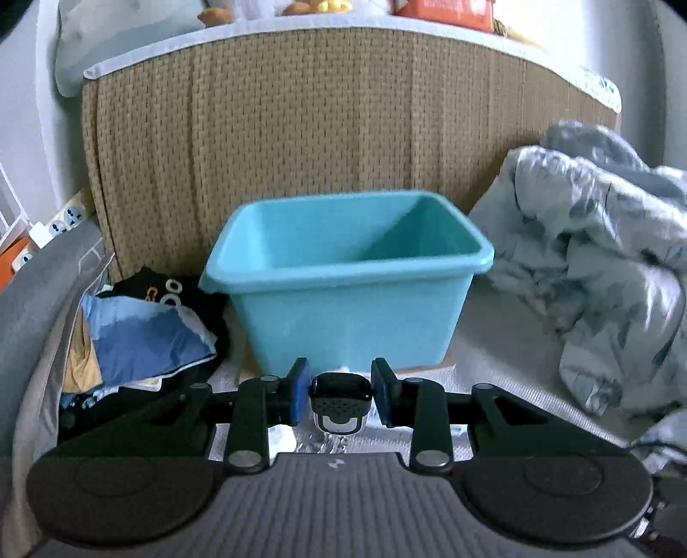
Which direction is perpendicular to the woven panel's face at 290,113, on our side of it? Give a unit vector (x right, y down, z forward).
x=0.20, y=0.42, z=-0.88

